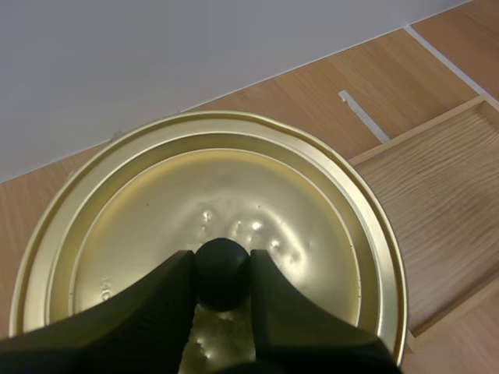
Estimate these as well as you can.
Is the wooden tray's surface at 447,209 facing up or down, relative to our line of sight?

up

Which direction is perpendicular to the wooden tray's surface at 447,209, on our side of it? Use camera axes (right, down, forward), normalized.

[0.04, -0.45, -0.89]

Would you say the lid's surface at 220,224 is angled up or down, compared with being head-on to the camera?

up

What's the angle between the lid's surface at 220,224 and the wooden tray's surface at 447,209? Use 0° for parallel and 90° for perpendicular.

10 degrees

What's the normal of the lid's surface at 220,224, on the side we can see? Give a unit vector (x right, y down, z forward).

[0.05, -0.28, -0.96]

